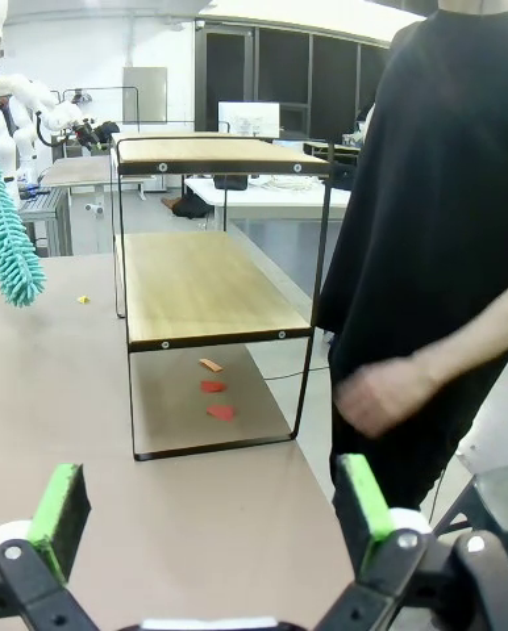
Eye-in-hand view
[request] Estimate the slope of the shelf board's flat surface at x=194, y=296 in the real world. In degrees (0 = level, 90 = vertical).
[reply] 3 degrees
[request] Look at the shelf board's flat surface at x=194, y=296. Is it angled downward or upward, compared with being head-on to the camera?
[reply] Upward
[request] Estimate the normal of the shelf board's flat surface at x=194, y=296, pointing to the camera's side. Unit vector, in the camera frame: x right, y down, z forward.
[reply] (0.02, -0.89, -0.46)
